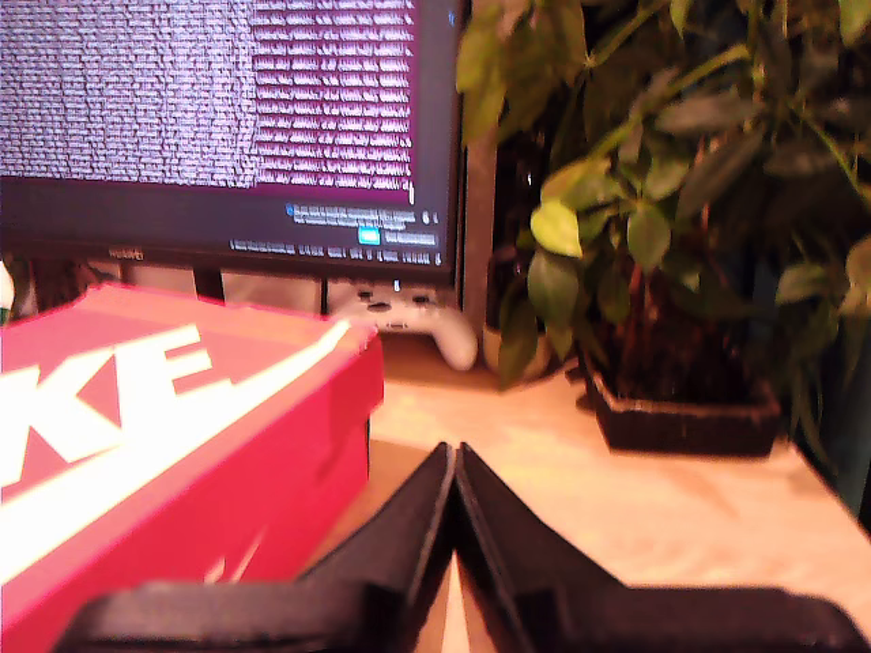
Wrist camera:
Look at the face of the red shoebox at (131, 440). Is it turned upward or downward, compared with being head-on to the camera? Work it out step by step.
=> Normal (right, down, forward): (0.01, -0.94, -0.35)
Result: upward
